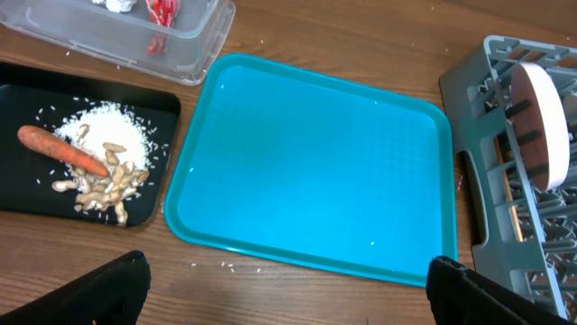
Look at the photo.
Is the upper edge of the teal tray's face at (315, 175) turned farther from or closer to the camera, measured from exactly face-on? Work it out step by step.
Normal (right, down, forward): x=0.17, y=-0.35, z=-0.92
Result: farther

